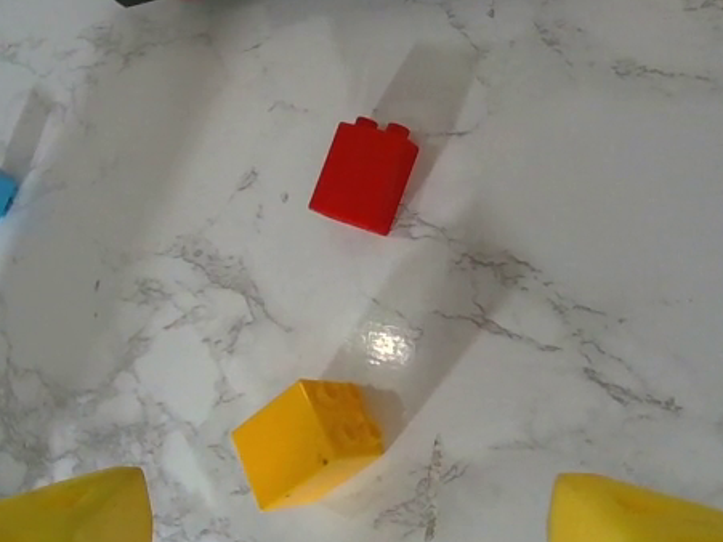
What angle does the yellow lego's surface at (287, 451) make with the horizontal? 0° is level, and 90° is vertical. 1 degree.
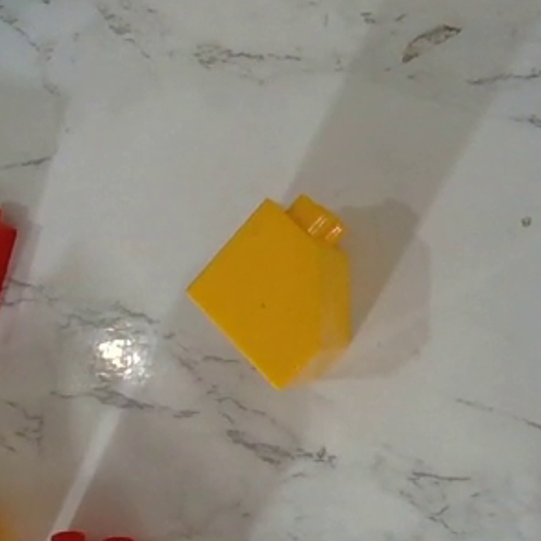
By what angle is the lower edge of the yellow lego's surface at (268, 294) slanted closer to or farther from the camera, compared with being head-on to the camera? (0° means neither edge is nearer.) 2 degrees closer.
